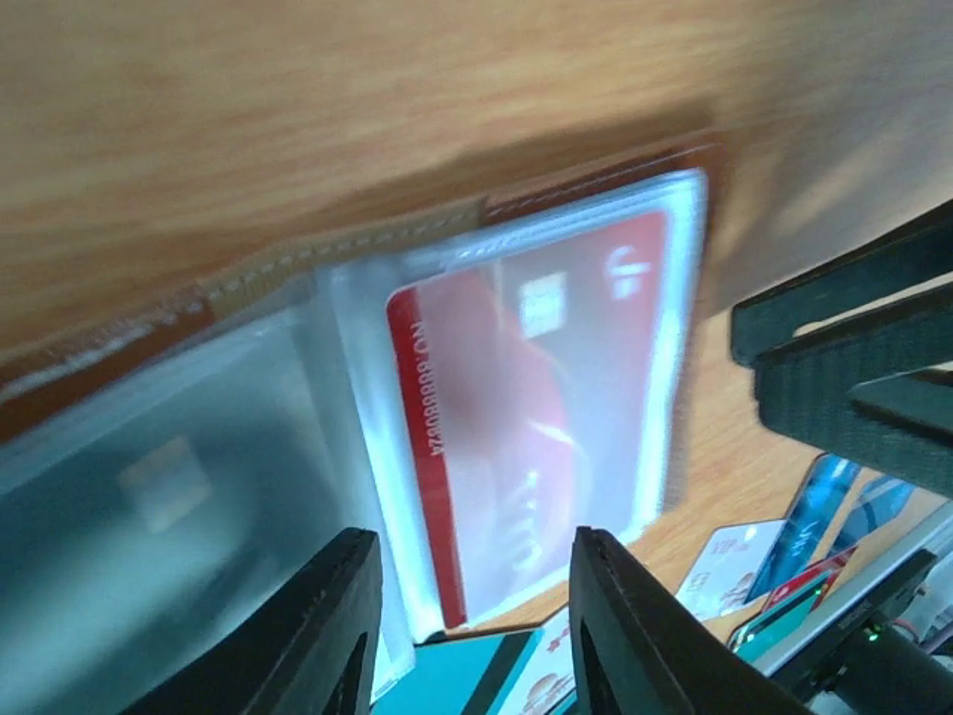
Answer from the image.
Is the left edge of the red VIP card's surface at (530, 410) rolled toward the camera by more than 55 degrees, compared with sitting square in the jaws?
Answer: no
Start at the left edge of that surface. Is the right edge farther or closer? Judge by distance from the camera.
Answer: farther
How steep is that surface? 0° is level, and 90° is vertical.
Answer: 3 degrees
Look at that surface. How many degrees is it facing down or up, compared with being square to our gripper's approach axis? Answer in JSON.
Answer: {"direction": "down", "degrees": 2}
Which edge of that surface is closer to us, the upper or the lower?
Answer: upper
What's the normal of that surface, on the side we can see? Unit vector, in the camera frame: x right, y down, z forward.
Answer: x=0.51, y=0.41, z=-0.75
